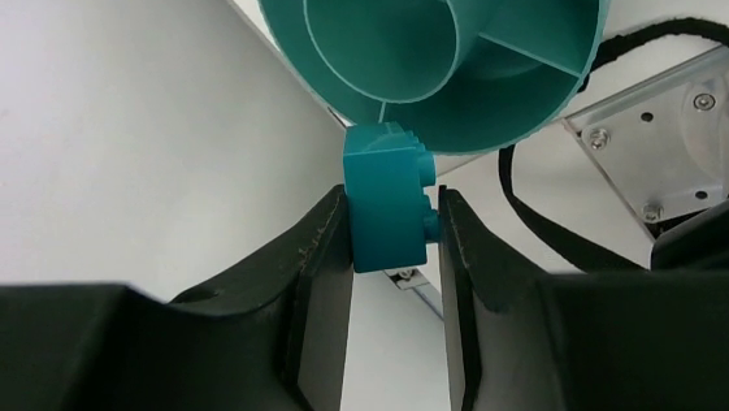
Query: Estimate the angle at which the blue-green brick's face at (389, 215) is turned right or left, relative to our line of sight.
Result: 2° left
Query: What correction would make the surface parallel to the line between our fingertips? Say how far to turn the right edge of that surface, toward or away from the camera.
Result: turn it 1° toward the camera
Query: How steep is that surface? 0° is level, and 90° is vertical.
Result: 38°
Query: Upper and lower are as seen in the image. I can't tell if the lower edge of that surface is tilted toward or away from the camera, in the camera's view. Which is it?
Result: away
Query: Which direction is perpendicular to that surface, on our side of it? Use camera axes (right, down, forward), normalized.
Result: x=-0.09, y=0.24, z=-0.97
